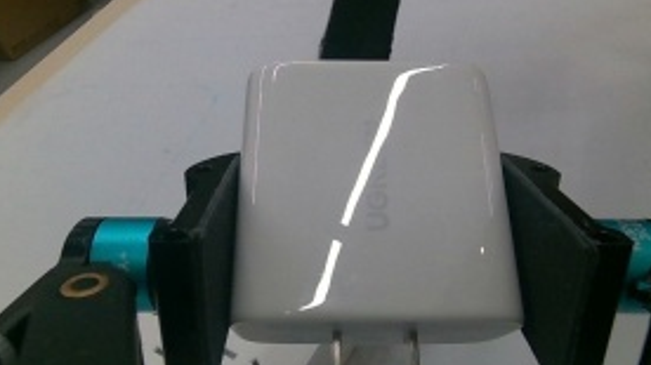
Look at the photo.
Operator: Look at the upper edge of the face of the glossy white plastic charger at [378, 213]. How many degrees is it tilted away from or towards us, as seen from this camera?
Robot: 22° away.
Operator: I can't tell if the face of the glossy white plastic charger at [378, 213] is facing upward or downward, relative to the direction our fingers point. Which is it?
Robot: Up.
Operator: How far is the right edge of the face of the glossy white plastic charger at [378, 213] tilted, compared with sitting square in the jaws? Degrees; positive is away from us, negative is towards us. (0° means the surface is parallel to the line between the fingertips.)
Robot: -1
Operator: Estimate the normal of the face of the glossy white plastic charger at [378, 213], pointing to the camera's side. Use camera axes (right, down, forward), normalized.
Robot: (-0.01, -0.43, -0.90)
